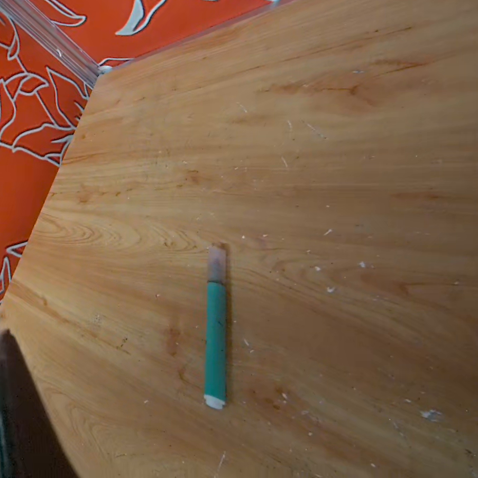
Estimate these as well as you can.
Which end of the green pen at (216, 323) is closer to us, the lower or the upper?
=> lower
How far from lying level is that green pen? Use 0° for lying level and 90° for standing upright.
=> 1°
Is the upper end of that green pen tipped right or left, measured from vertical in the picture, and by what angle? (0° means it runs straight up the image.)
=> 1° right
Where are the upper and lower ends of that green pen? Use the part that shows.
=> (217, 246) and (214, 408)
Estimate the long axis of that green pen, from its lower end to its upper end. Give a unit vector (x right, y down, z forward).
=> (0.04, -0.89, 0.46)
